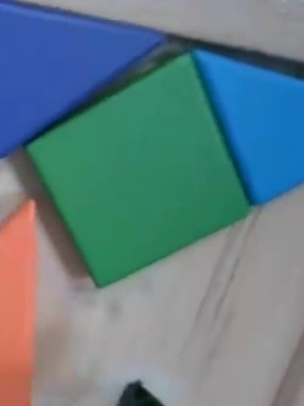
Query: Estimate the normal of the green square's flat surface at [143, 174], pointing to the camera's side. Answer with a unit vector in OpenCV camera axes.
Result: x=0.28, y=0.26, z=-0.93
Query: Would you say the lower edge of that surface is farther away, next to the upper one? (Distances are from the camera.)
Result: yes
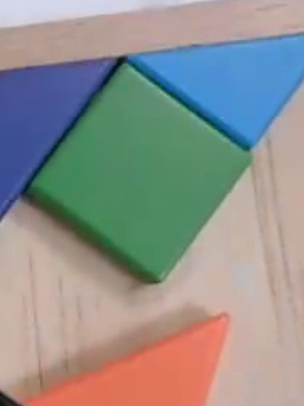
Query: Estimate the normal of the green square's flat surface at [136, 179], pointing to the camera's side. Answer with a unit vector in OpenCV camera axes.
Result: x=0.31, y=-0.14, z=-0.94
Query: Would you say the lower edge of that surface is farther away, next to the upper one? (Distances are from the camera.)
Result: no
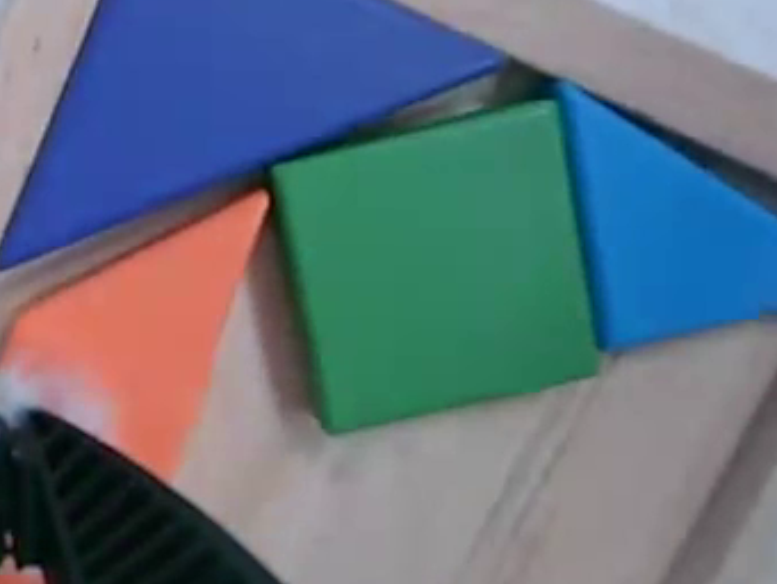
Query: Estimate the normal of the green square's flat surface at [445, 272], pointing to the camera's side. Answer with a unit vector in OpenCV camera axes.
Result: x=0.27, y=0.19, z=-0.94
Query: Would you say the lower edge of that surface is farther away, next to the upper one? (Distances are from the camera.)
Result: yes
